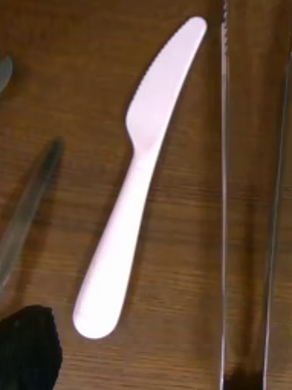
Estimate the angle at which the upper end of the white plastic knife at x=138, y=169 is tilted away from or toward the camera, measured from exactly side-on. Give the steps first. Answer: Ends: upper x=183, y=11; lower x=91, y=338
Axis, lower to upper (right, down, forward): (0.25, -0.97, 0.07)
Result: 7 degrees away
